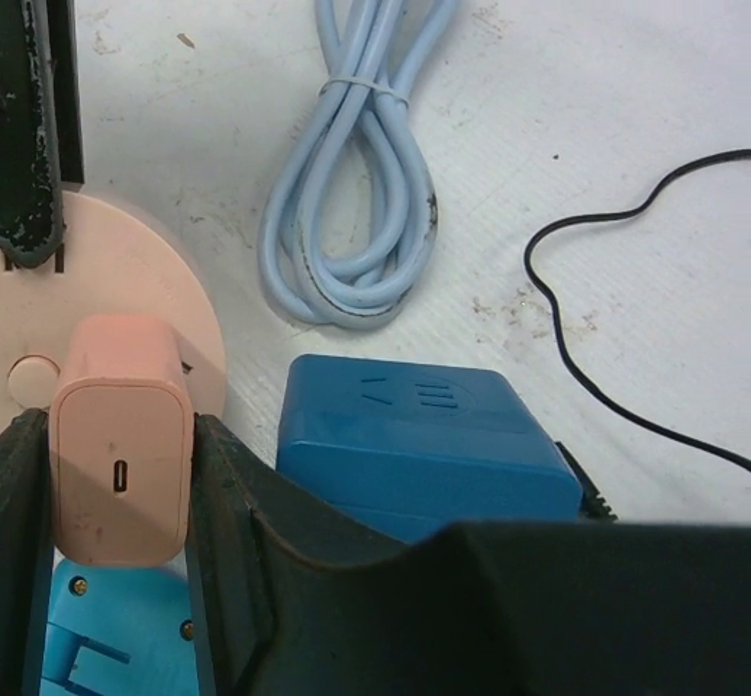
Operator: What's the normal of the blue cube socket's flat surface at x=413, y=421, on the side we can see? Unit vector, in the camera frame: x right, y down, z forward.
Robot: [0.11, -0.94, -0.33]
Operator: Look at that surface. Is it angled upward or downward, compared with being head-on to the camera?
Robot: Up.
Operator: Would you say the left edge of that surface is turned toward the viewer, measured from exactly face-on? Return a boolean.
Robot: True
